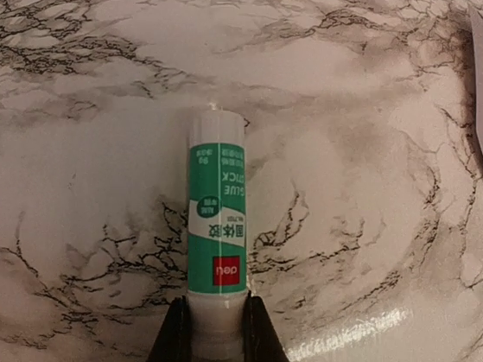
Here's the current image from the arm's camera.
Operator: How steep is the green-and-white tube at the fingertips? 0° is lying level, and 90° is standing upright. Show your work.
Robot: Ends: upper (217,110); lower (216,359)
Axis, lower to upper (right, down, forward): (-0.01, -0.99, 0.17)
Up: (0.15, -0.21, -0.97)
Result: 2 degrees
